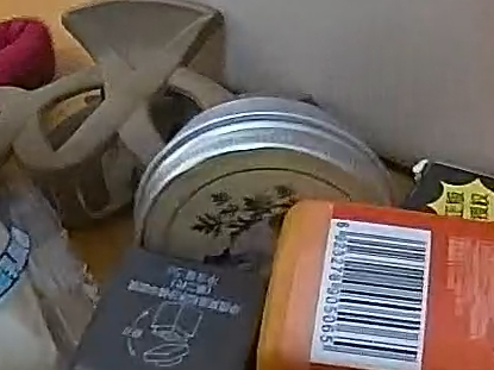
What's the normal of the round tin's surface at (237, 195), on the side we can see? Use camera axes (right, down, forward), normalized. x=0.10, y=0.45, z=-0.89
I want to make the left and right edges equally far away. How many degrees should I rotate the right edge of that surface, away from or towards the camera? Turn it towards the camera by 6 degrees.
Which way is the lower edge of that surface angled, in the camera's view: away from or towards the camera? Away from the camera.
